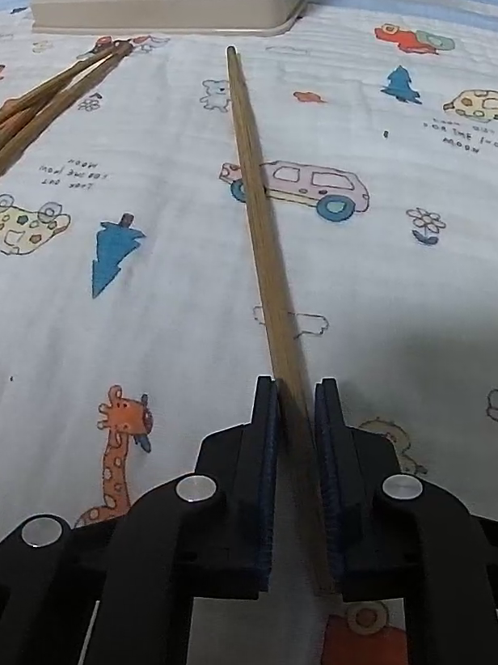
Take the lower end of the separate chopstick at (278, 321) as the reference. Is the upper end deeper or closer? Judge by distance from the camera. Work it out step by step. Ends: upper (233, 46); lower (327, 594)
Axis, lower to upper (right, down, forward): x=-0.11, y=-0.86, z=0.50
Result: Deeper
